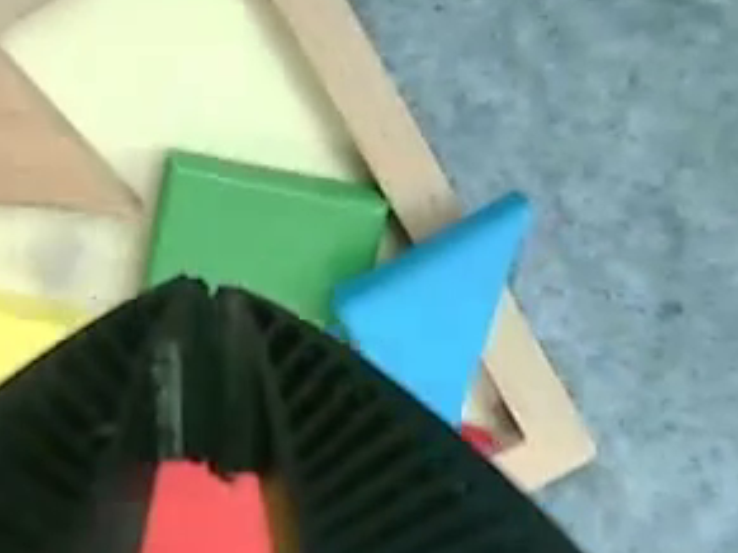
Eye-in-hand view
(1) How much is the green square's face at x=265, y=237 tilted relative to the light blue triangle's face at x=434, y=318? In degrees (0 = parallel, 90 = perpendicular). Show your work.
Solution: Normal (right, down, forward): (0.16, 0.38, -0.91)
Other normal: (0.10, 0.47, -0.88)
Result: 6 degrees
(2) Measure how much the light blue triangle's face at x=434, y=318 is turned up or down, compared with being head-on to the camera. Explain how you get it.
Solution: Normal (right, down, forward): (0.10, 0.47, -0.88)
Result: down by 30 degrees
